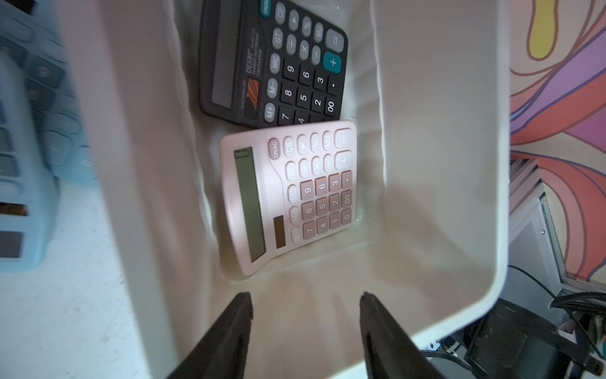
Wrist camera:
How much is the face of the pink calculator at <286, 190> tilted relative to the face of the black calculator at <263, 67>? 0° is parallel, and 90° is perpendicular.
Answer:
8°
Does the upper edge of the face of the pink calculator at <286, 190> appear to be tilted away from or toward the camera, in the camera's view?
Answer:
toward
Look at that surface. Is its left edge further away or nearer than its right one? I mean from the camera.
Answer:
nearer
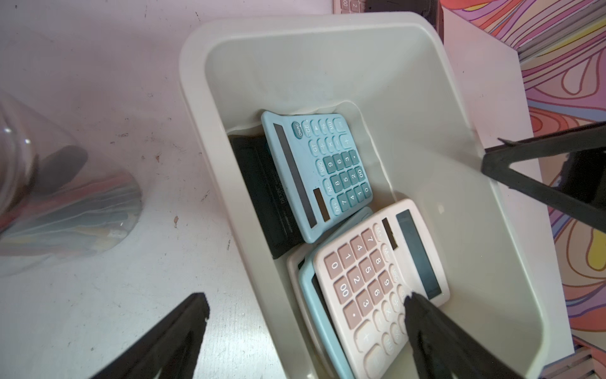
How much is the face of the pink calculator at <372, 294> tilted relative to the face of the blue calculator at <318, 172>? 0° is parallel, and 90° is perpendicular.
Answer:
10°
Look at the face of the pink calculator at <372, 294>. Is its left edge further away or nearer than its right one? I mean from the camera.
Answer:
nearer
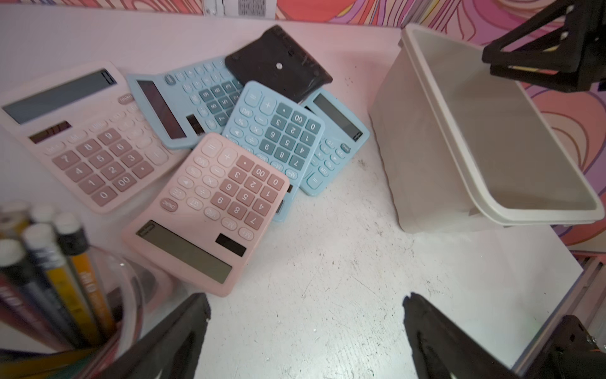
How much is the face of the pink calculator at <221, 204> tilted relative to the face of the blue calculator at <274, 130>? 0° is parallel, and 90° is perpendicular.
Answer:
18°
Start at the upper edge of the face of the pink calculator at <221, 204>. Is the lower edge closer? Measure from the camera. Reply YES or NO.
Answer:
YES
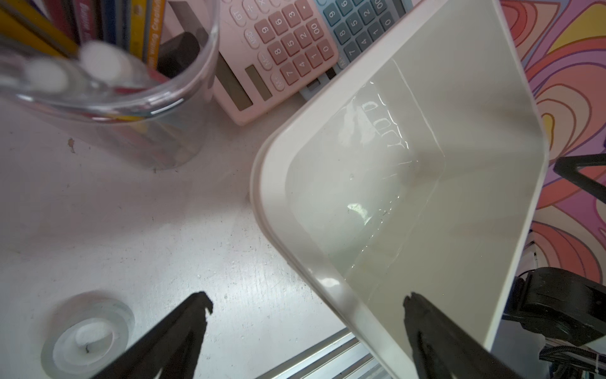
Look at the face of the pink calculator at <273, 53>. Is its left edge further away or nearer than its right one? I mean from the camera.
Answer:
nearer
